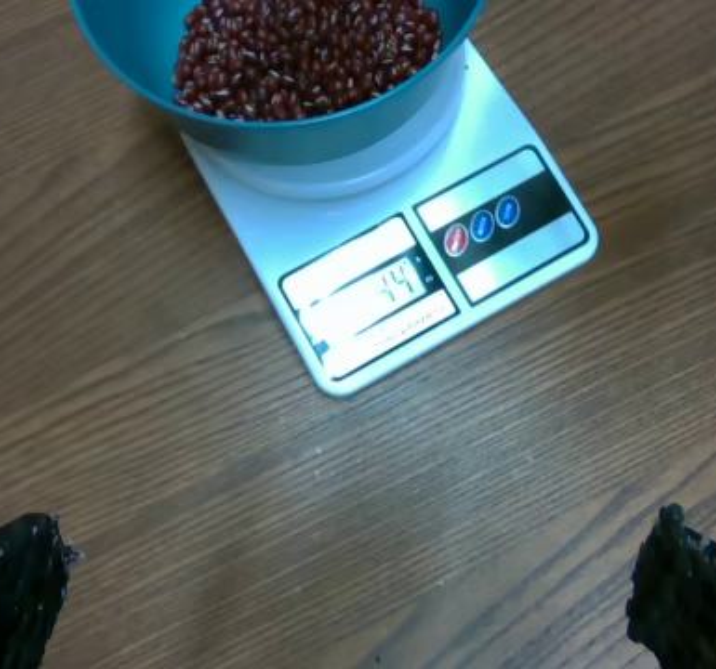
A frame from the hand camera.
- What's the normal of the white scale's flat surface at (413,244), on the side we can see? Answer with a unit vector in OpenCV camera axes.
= [0.01, -0.15, -0.99]
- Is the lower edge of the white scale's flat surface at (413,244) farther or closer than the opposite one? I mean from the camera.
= Closer
